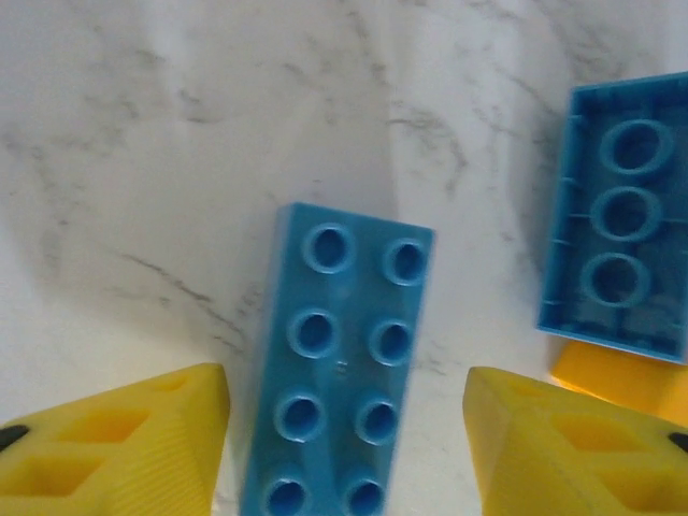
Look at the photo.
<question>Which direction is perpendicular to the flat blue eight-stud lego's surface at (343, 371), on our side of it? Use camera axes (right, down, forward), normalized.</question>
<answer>[0.26, 0.02, -0.97]</answer>
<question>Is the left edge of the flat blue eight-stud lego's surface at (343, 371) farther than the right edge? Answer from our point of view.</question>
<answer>no</answer>
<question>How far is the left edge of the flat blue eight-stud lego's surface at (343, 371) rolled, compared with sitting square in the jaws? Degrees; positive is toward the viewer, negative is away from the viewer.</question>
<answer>16</answer>
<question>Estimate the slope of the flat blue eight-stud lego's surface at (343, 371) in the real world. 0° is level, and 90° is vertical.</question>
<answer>3°</answer>
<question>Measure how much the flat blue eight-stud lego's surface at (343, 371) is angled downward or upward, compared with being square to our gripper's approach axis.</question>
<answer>upward by 29°</answer>
